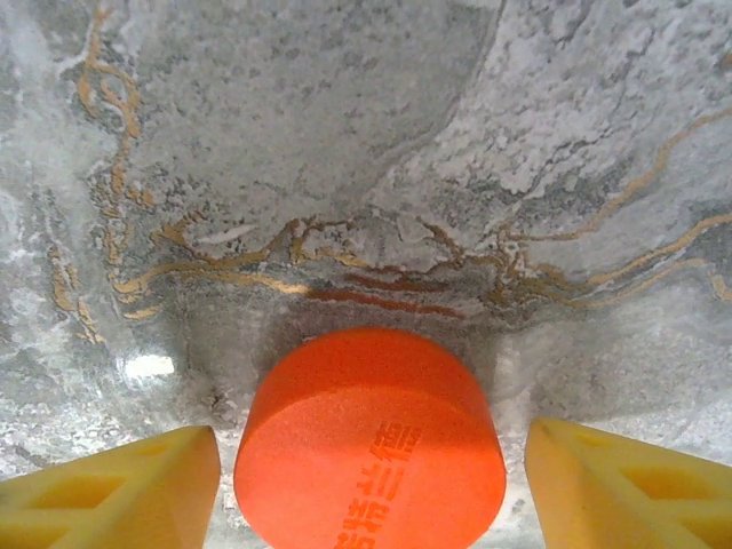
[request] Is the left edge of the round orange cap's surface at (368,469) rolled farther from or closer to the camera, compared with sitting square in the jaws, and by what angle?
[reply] 0 degrees
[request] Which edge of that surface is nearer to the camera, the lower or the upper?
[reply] Upper
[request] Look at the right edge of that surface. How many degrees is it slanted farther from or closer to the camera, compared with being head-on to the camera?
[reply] 1 degree farther
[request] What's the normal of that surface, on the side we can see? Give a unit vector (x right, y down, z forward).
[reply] (0.00, 0.39, -0.92)
